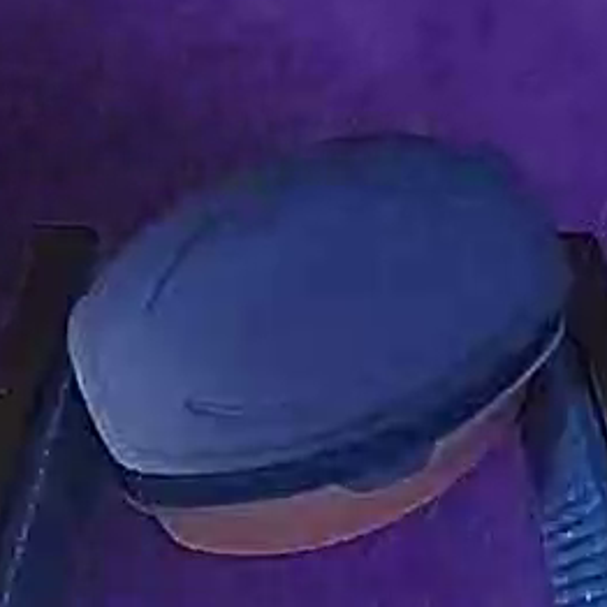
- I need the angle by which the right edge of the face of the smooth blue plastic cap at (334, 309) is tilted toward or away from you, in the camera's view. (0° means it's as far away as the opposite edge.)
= 1 deg away.
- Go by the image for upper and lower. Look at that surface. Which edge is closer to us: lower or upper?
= Lower.
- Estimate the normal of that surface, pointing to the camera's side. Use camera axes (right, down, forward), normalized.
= x=0.00, y=-0.64, z=-0.77
